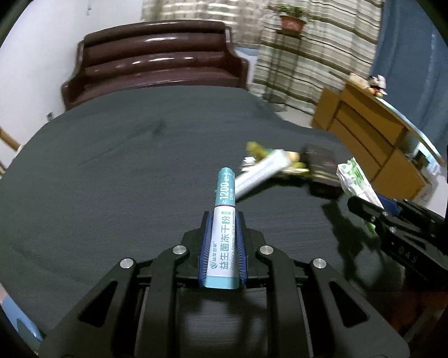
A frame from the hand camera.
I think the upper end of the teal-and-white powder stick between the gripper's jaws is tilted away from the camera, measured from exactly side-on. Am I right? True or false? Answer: true
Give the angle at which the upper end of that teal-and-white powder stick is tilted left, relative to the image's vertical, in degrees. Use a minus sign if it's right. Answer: -2
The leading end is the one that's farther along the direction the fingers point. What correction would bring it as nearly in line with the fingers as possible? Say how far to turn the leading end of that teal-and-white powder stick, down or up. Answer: turn it 31° down
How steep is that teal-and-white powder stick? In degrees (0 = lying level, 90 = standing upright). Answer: 0°
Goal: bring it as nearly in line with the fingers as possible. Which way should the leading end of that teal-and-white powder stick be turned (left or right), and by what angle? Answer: turn it 3° left
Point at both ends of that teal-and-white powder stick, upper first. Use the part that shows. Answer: (226,167) and (221,288)
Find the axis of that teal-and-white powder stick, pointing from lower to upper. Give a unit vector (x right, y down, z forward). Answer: [0.04, -0.74, 0.67]
